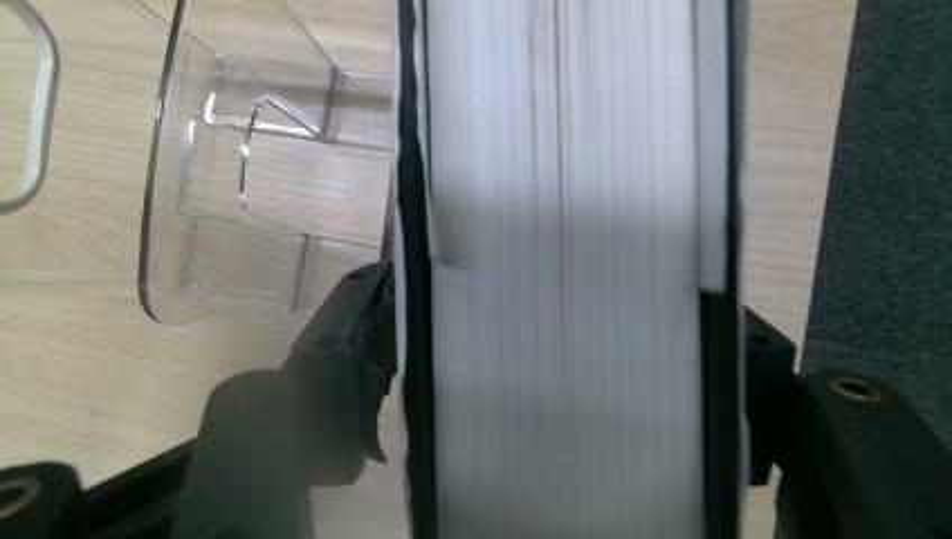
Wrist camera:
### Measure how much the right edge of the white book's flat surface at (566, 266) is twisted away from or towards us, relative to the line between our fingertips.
Towards us by 6°

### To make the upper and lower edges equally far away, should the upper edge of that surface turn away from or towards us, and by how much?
Turn it away from us by 3°

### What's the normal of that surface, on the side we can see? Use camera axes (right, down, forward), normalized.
(-0.10, 0.05, -0.99)

